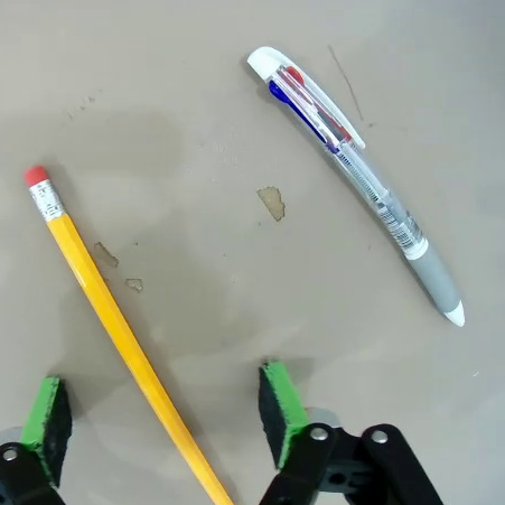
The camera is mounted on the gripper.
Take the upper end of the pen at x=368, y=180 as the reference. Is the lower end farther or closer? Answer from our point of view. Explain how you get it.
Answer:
Ends: lower x=459, y=328; upper x=255, y=49
Axis, upper to lower (right, down, forward): [0.65, 0.67, 0.35]
Result: Farther.
